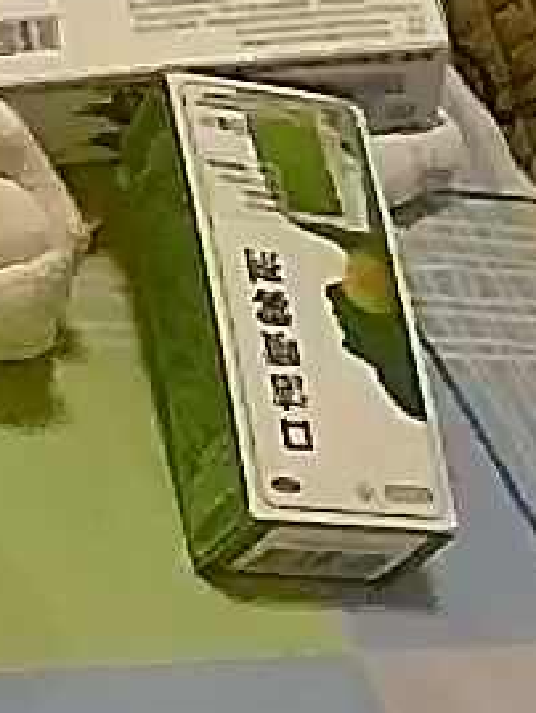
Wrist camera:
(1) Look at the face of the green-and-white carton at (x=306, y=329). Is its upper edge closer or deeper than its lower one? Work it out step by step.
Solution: Normal (right, down, forward): [0.47, -0.45, -0.76]
Result: deeper
